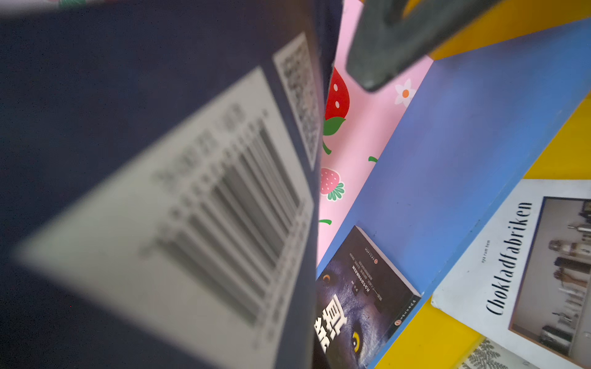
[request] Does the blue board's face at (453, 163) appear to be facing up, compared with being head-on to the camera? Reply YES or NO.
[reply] YES
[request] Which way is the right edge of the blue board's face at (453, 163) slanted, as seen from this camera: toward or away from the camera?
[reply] toward
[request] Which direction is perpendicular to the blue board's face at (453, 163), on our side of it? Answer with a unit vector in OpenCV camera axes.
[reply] [-0.87, -0.39, -0.31]
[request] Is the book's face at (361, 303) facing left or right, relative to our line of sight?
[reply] left
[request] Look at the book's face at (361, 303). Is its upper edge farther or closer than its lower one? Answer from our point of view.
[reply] farther
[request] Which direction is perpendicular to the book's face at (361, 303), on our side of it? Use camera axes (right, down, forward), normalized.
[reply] [-0.87, -0.37, -0.32]
